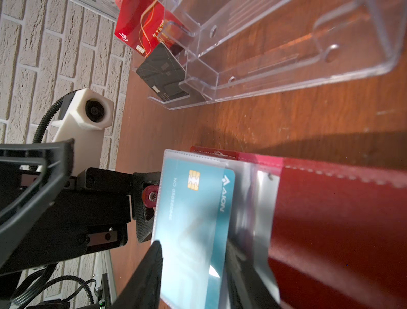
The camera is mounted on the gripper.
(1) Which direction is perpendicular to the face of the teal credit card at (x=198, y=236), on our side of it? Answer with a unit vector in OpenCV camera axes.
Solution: x=-0.53, y=-0.01, z=-0.85
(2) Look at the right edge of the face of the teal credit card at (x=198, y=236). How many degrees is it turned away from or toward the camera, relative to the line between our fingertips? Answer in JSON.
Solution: {"direction": "toward", "degrees": 36}
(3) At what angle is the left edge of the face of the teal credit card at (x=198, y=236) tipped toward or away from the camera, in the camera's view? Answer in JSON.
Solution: {"direction": "away", "degrees": 36}
